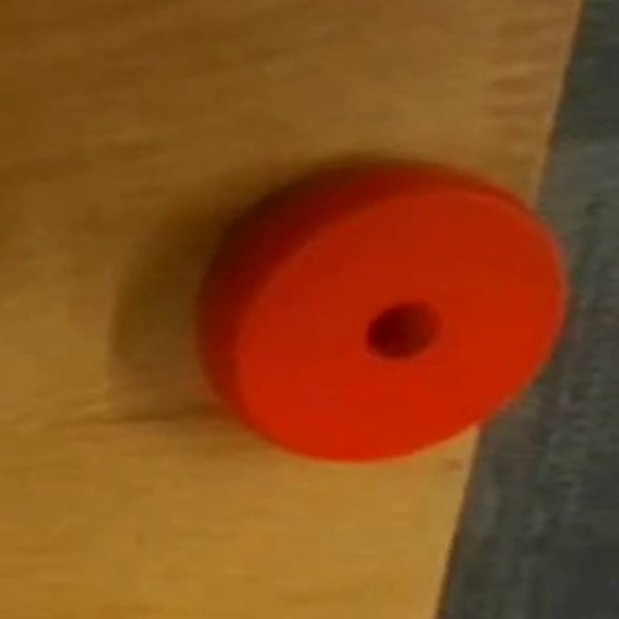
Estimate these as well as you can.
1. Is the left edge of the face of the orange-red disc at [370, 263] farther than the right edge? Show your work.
Normal (right, down, forward): (0.42, 0.42, -0.80)
Result: No
